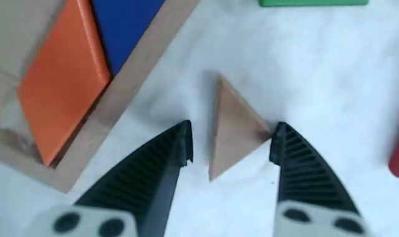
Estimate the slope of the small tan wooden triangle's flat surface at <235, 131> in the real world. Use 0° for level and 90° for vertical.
3°

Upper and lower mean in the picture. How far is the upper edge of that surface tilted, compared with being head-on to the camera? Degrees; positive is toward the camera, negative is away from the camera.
29

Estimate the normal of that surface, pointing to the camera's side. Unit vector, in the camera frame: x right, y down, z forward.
(0.02, 0.45, -0.89)

